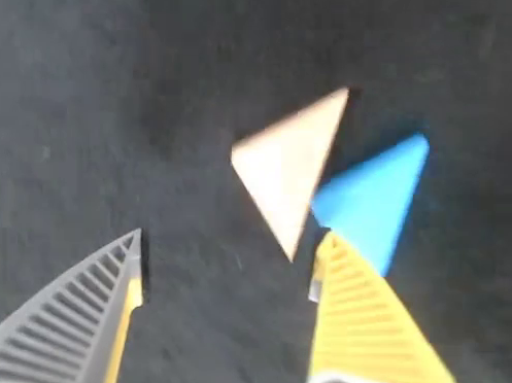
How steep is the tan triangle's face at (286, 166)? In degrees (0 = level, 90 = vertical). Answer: 2°
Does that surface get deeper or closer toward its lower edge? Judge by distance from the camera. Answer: Deeper
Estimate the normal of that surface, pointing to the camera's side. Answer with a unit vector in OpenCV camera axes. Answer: (-0.01, 0.32, -0.95)
